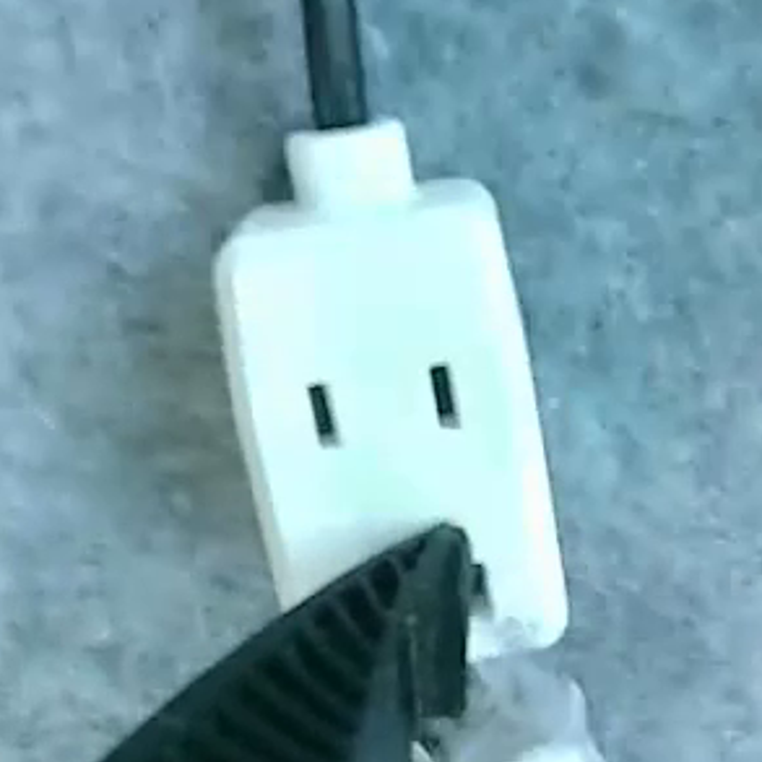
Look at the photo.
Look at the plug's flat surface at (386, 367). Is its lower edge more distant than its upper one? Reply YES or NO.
YES

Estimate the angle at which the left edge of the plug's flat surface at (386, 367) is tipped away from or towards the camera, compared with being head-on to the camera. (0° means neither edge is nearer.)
away from the camera by 5°

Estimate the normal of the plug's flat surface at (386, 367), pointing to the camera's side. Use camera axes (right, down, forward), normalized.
x=-0.09, y=0.36, z=-0.93

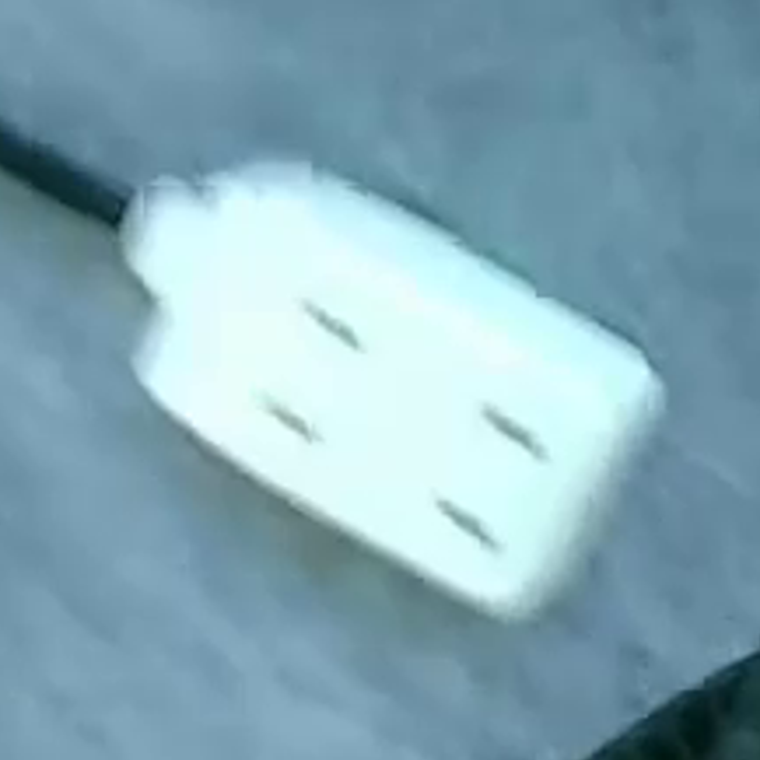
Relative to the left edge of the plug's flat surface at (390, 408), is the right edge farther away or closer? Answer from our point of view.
closer

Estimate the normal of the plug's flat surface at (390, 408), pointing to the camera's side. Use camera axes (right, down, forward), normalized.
x=-0.41, y=0.17, z=-0.90

